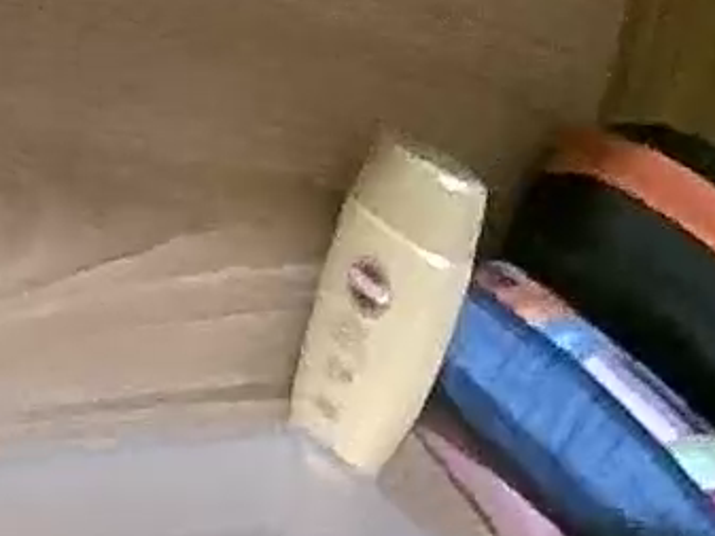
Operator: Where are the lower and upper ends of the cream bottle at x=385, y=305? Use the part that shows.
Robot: x=335, y=462 and x=426, y=148
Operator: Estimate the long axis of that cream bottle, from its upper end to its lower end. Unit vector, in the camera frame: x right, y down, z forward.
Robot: (-0.31, 0.90, 0.29)
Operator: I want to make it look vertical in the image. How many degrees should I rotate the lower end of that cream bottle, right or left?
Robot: turn it 16 degrees right
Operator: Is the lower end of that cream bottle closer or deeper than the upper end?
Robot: deeper
